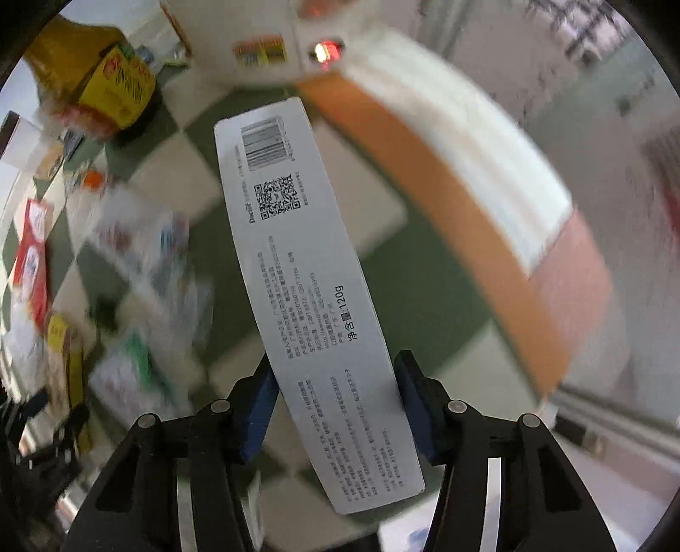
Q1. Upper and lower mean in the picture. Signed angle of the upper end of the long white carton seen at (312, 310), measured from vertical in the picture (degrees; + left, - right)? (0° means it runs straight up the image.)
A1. 18

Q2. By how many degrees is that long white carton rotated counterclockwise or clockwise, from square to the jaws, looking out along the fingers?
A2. Counterclockwise by 19 degrees

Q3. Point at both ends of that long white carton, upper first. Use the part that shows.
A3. (253, 108) and (385, 507)

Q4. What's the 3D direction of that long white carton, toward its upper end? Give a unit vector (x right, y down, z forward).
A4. (-0.31, -0.95, 0.06)

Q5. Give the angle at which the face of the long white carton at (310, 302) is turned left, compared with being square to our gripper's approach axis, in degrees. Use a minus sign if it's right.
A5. -1

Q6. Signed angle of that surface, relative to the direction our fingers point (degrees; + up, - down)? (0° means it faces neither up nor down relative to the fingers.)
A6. 16

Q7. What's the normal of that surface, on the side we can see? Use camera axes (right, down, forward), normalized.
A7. (0.02, -0.07, -1.00)

